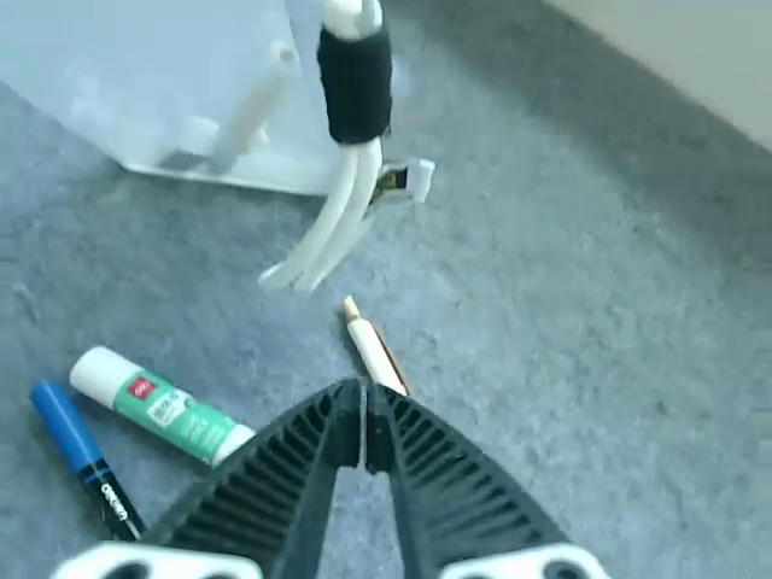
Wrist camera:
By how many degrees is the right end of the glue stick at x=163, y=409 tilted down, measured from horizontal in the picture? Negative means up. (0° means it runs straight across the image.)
30

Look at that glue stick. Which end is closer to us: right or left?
Right.

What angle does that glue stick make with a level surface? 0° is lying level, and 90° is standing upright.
1 degree.

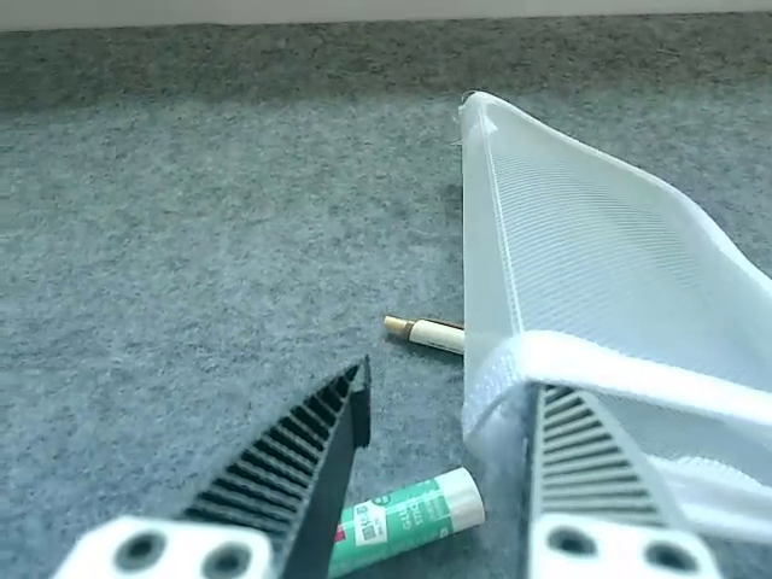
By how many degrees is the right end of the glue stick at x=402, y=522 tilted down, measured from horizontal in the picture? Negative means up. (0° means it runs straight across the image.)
-20

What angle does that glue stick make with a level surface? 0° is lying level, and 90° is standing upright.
1 degree.

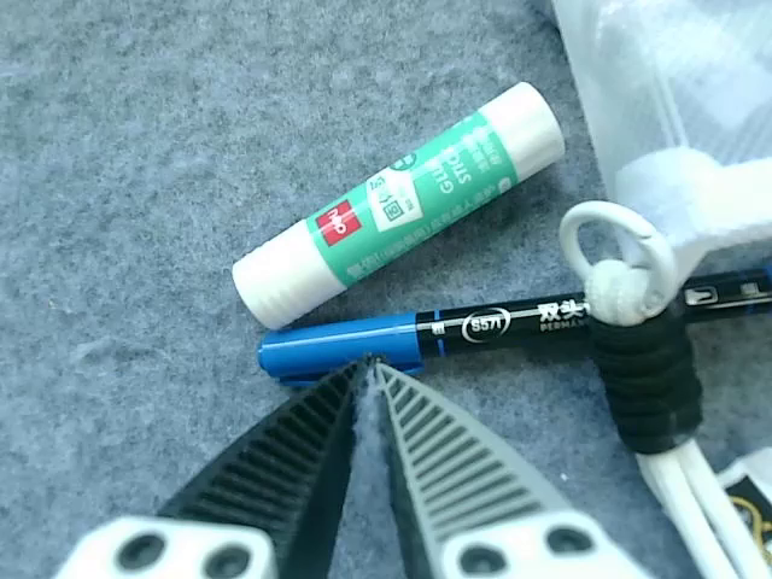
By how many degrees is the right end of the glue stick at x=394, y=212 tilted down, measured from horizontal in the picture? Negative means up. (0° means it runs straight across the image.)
-33

